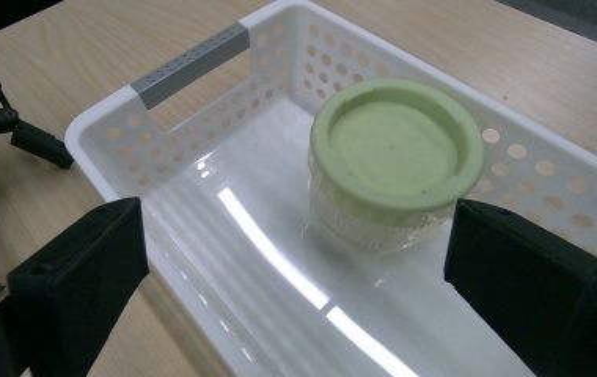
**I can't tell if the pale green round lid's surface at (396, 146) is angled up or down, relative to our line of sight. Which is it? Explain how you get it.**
Normal (right, down, forward): [0.02, -0.51, -0.86]
Result: Up

